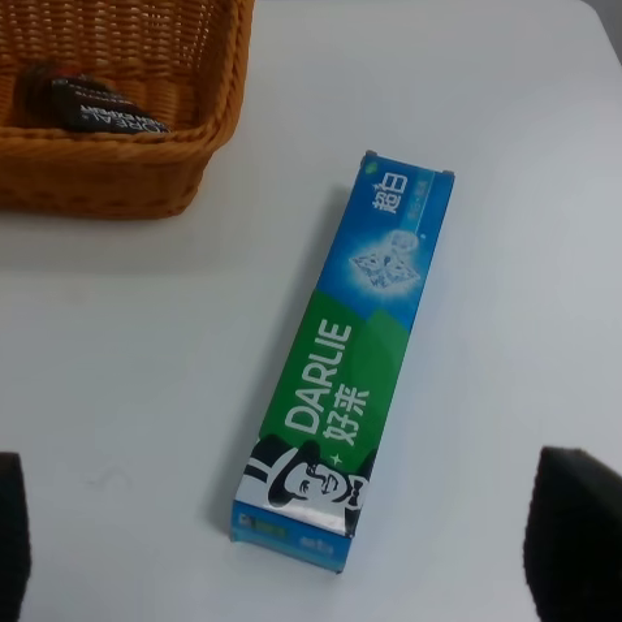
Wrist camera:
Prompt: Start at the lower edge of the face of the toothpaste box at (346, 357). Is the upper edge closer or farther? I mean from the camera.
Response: Farther

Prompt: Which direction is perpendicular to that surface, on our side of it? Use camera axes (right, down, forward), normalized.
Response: (0.04, -0.59, -0.80)

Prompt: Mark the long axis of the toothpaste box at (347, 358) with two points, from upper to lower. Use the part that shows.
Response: (415, 163) and (278, 556)

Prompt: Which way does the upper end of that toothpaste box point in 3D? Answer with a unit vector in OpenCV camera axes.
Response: (0.30, -0.76, 0.58)

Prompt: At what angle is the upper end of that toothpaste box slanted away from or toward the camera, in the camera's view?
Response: Away from the camera by 35°

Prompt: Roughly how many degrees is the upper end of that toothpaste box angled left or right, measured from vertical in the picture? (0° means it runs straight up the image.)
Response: Right by 19°

